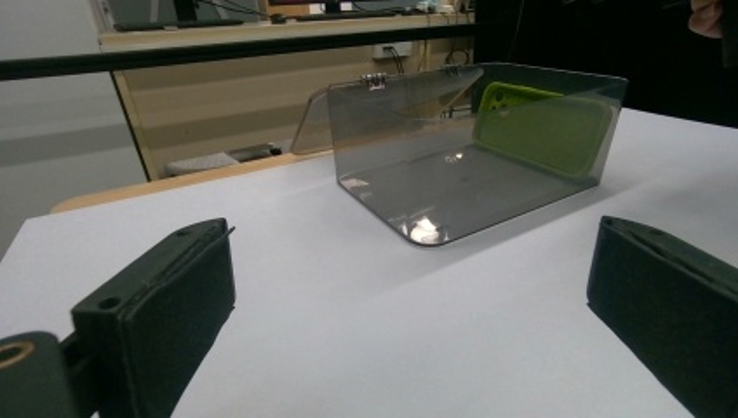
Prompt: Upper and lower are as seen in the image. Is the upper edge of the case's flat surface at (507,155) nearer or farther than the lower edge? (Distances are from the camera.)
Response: Nearer

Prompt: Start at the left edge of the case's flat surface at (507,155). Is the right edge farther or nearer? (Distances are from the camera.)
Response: Farther

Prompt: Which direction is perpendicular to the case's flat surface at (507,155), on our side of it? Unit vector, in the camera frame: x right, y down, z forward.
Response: x=0.48, y=0.40, z=-0.78

